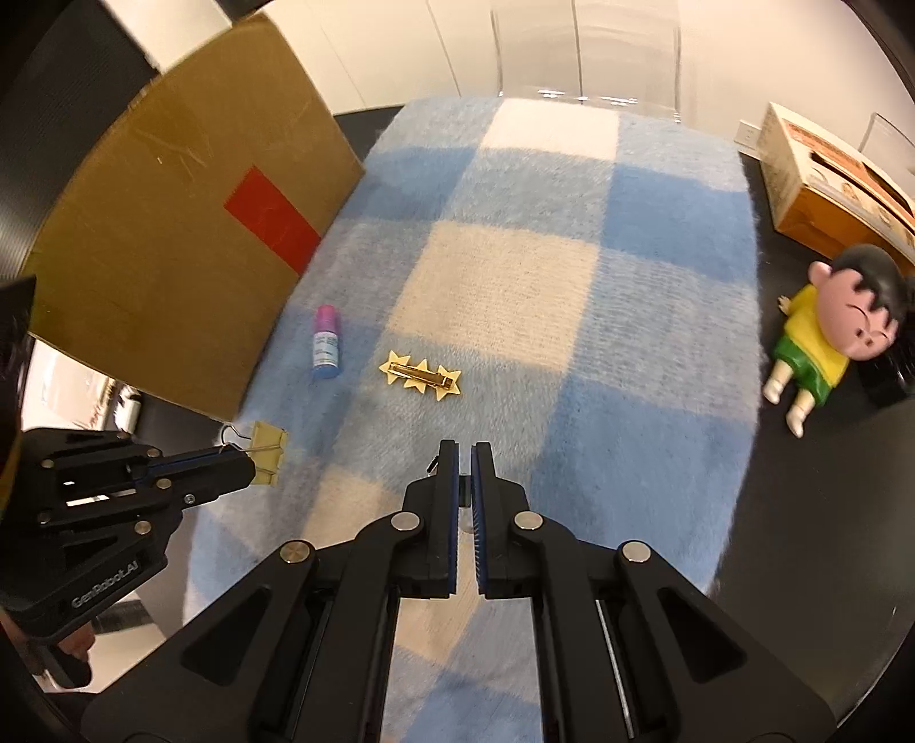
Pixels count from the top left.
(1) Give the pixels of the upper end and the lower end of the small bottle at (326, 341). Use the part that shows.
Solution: (327, 304) and (326, 378)
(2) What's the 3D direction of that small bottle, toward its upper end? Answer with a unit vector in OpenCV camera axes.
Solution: (-0.17, -0.90, 0.41)
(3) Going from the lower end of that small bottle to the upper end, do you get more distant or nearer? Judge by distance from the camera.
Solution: More distant
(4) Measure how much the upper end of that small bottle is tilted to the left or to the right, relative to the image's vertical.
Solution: 1 deg right
